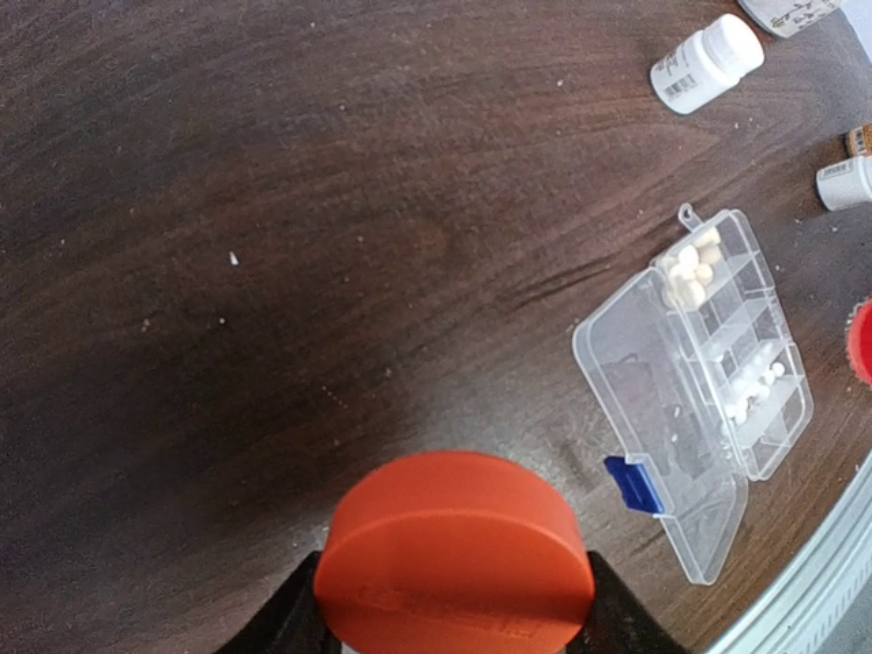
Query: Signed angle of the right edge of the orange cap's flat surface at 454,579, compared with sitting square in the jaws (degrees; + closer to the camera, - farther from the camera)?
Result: 0
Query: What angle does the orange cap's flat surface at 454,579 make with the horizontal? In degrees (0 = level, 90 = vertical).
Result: 25°
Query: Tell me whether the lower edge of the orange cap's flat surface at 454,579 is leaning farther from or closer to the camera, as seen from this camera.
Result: Farther from the camera
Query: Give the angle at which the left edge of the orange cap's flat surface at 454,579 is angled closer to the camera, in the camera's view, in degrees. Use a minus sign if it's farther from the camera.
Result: 0
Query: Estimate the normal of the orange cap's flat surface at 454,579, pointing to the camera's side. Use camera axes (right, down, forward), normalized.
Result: x=-0.03, y=0.25, z=-0.97
